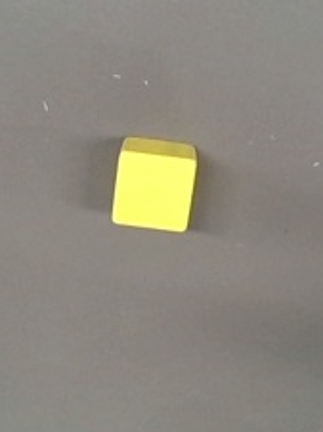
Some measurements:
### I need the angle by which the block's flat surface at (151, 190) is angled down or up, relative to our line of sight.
down by 14°

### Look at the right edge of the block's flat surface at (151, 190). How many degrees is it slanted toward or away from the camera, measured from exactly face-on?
toward by 2°

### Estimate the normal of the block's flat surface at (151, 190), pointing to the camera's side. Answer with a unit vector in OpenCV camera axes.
x=-0.03, y=0.27, z=-0.96

